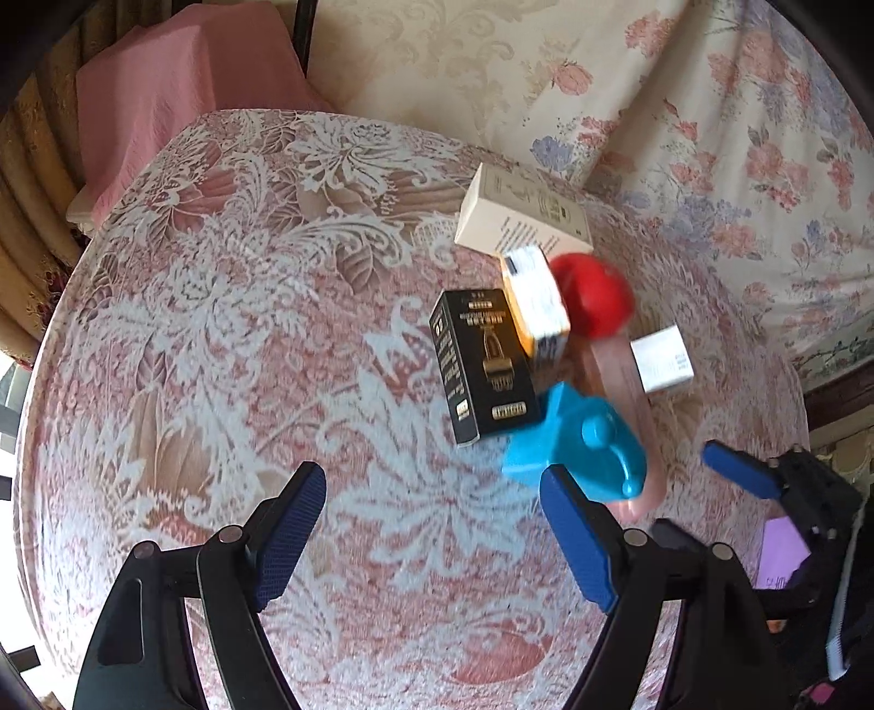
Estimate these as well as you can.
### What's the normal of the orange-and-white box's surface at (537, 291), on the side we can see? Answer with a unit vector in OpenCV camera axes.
x=-0.24, y=-0.23, z=-0.94

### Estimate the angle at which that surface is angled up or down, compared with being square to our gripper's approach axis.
25 degrees up

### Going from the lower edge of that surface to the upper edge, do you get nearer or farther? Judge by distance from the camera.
farther

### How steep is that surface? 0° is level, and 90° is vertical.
31 degrees

